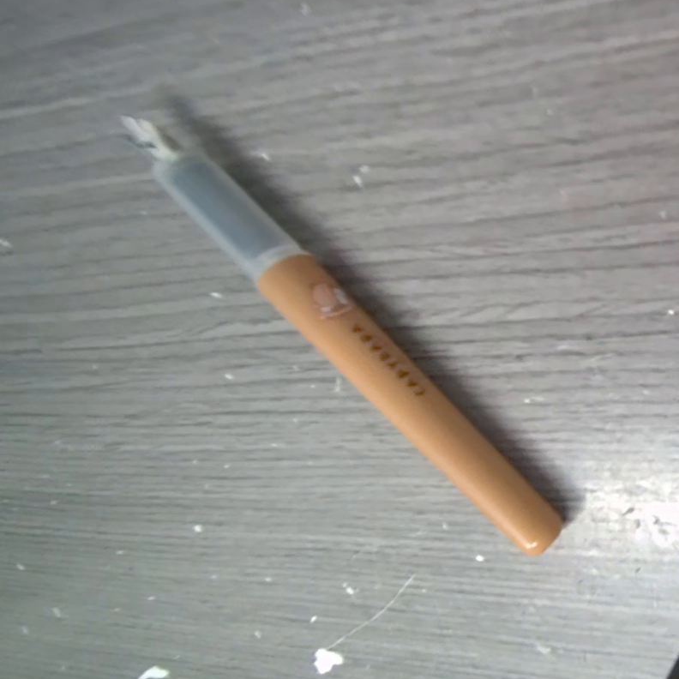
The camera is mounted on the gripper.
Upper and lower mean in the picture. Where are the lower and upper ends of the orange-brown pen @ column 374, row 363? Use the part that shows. column 550, row 544 and column 132, row 113
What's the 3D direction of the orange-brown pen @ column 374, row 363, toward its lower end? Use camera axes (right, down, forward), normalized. [0.58, 0.71, -0.40]
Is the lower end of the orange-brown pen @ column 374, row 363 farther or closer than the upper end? closer
